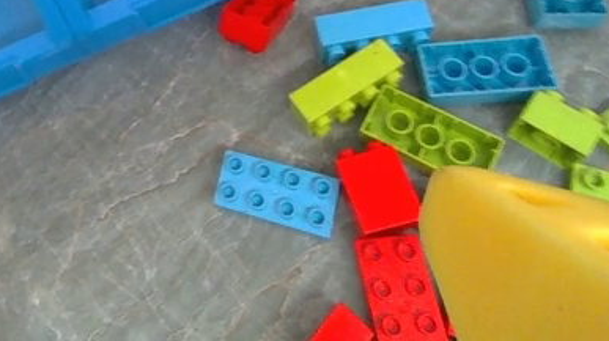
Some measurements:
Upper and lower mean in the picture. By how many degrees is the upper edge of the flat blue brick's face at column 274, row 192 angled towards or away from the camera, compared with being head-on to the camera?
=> away by 10°
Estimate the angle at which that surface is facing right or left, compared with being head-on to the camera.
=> left by 2°
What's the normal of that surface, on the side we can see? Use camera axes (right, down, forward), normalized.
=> (0.00, -0.20, -0.98)
